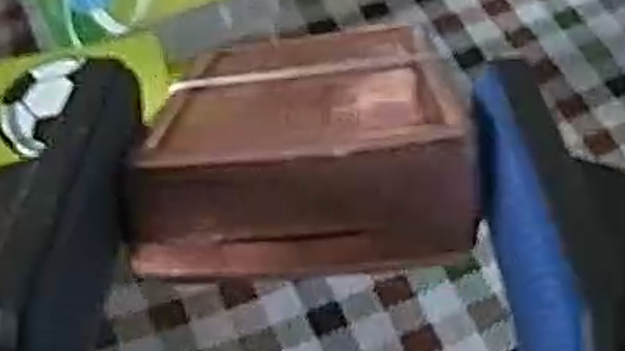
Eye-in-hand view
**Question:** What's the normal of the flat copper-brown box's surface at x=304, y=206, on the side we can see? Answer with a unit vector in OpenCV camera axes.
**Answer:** [0.01, 0.46, -0.89]

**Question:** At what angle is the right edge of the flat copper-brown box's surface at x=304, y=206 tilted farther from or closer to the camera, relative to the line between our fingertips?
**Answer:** 0 degrees

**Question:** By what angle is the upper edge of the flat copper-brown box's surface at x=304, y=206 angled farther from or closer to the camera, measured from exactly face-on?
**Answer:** closer by 29 degrees

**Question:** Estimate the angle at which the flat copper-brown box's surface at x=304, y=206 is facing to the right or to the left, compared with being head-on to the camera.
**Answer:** 0 degrees

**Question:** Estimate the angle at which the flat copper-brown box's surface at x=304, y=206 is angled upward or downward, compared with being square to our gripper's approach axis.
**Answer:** up by 8 degrees

